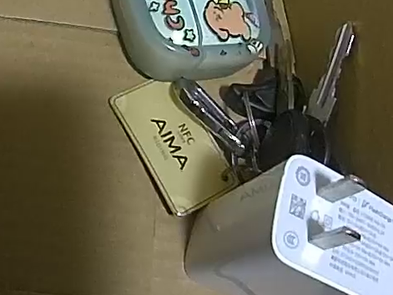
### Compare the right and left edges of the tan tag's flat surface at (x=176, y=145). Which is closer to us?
the left edge

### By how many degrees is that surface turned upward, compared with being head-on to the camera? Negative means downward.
20

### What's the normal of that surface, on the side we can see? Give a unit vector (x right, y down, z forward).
x=0.37, y=-0.32, z=-0.87

